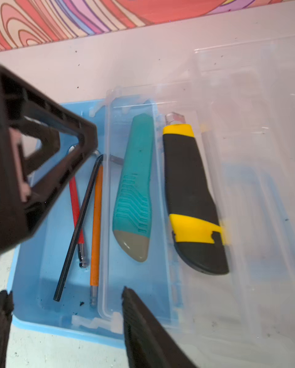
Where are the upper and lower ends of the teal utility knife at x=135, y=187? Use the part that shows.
x=142, y=113 and x=128, y=259
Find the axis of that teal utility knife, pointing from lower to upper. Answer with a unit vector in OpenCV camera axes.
(0.06, -0.86, 0.50)
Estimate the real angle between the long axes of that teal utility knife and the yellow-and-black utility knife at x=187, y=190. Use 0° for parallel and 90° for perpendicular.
8°
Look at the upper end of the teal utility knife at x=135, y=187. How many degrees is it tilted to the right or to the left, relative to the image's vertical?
6° right
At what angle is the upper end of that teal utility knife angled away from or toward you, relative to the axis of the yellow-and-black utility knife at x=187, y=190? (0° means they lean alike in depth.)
0°
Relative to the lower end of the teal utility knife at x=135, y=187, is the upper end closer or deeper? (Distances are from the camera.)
deeper
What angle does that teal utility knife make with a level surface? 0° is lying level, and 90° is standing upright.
2°
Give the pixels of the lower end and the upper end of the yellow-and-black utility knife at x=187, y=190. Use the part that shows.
x=204, y=274 and x=172, y=112
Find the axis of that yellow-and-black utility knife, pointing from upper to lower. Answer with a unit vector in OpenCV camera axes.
(0.08, 0.87, -0.49)
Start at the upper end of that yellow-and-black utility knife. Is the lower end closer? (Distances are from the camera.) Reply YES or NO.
YES
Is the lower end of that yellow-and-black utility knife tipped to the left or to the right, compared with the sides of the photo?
right
